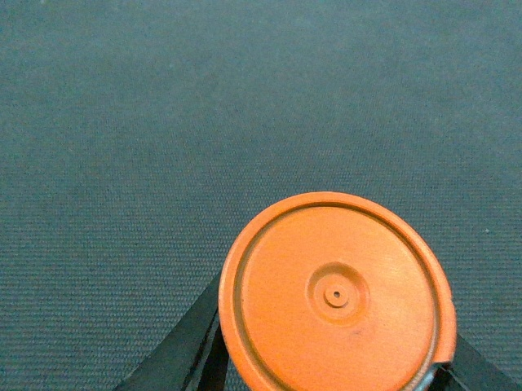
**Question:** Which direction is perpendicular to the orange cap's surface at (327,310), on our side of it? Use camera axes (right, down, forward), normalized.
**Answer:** [-0.02, -0.39, -0.92]

